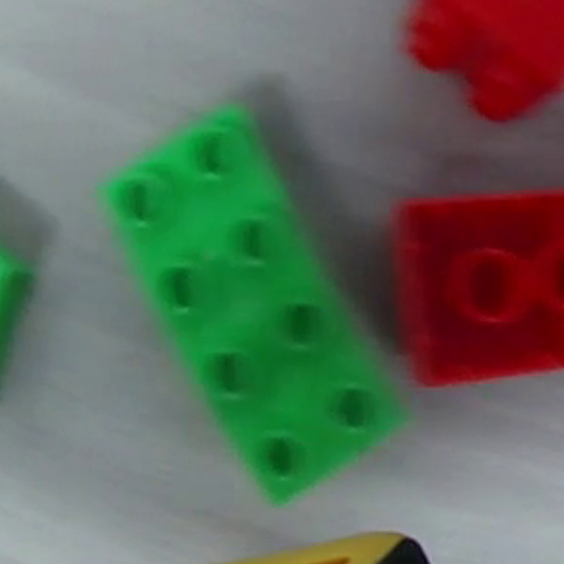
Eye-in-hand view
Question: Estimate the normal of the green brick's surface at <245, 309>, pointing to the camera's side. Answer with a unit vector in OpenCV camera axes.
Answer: (0.01, -0.07, -1.00)

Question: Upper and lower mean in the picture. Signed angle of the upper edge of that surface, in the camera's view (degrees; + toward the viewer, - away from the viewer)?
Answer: -2

